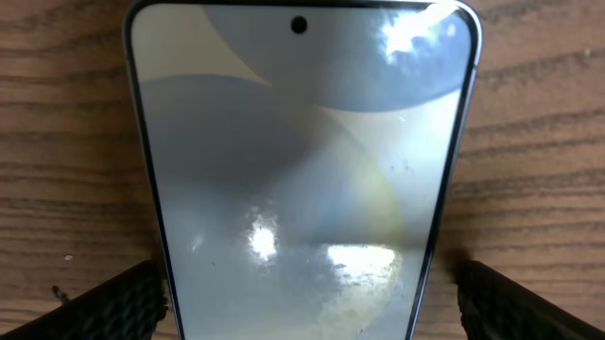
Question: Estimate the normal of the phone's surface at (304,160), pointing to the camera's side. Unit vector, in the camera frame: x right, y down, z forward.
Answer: x=-0.04, y=0.40, z=-0.92

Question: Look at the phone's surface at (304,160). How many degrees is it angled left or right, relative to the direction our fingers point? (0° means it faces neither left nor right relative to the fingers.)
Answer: Left by 2°.

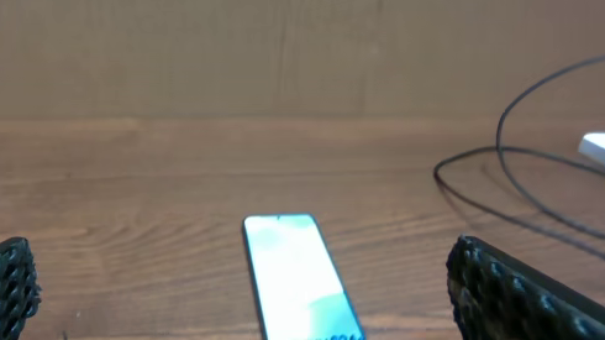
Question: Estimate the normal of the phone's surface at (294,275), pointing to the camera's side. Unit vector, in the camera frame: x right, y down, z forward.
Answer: x=0.11, y=-0.83, z=-0.55

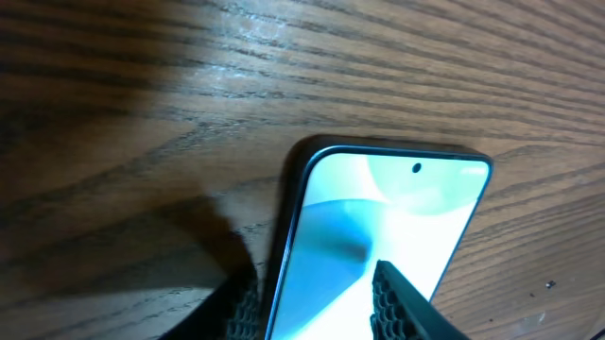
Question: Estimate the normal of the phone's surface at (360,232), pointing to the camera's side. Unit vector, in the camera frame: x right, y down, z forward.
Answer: x=0.35, y=0.42, z=-0.84

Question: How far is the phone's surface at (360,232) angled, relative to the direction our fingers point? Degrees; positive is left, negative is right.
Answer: -21

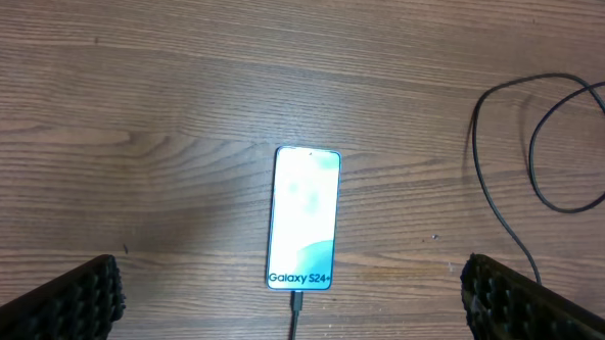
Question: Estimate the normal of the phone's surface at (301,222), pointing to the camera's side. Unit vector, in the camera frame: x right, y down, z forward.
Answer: x=0.25, y=0.01, z=-0.97

